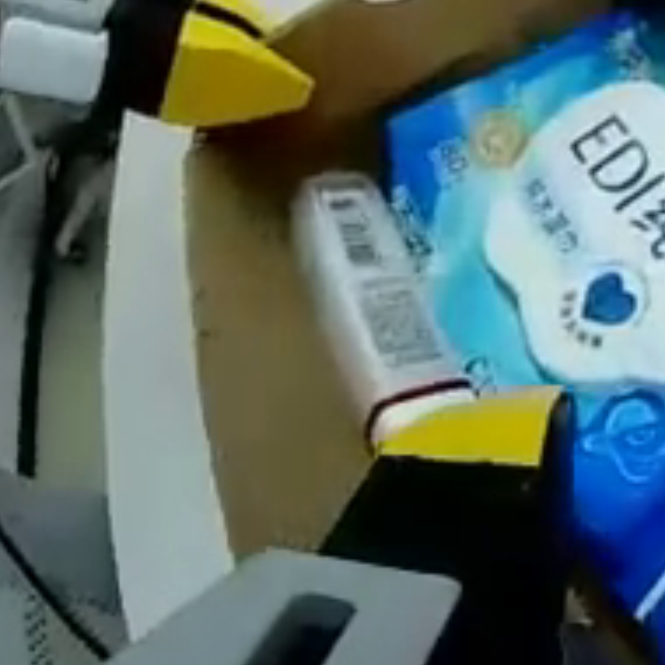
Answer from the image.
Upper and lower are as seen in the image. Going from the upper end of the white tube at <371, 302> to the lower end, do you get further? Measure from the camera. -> No
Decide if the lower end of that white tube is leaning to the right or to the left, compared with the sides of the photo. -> Right
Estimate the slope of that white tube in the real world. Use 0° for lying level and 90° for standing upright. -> 9°
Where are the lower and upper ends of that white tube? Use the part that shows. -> <427, 426> and <323, 174>
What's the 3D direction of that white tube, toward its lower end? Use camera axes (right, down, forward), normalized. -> (0.27, 0.79, -0.55)
